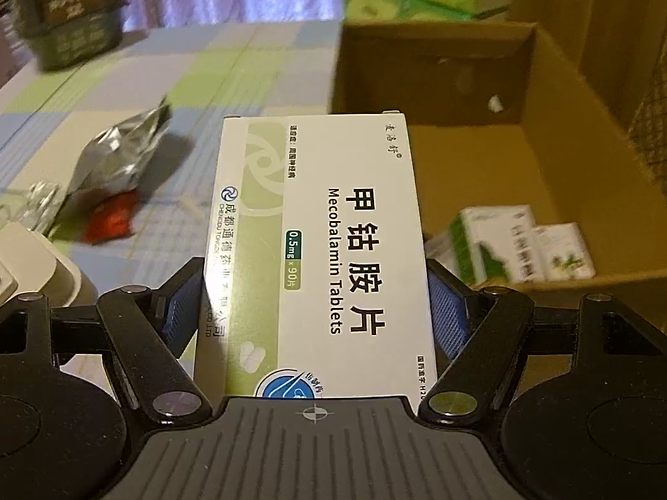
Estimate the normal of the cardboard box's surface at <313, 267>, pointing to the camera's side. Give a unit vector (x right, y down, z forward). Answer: [0.00, -0.43, -0.90]
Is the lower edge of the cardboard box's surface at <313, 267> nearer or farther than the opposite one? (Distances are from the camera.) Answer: nearer
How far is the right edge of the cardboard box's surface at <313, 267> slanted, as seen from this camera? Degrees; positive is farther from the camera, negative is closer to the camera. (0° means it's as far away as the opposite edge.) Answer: -2
